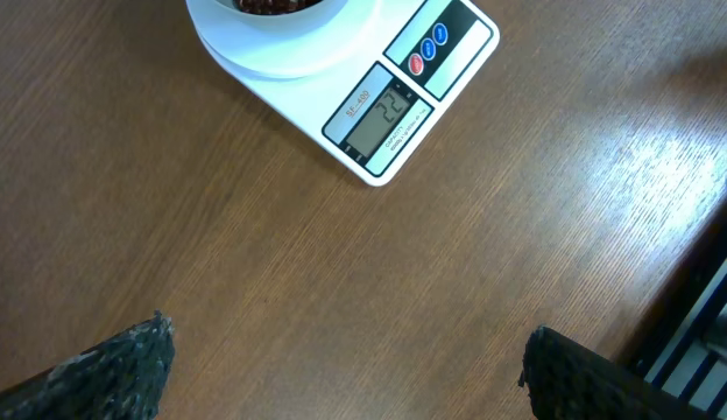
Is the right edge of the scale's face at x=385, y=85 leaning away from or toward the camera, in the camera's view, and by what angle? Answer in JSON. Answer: {"direction": "away", "degrees": 8}
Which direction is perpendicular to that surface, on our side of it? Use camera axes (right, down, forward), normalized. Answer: [0.08, 0.03, -1.00]
